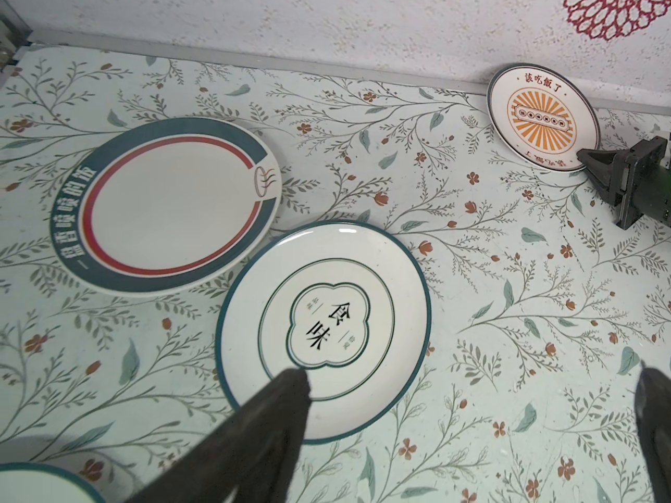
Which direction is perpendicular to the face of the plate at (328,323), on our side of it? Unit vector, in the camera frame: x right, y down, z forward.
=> [-0.10, -0.36, -0.93]
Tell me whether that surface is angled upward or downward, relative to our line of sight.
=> upward
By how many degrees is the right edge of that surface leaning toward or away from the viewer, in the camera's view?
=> toward the viewer by 7°
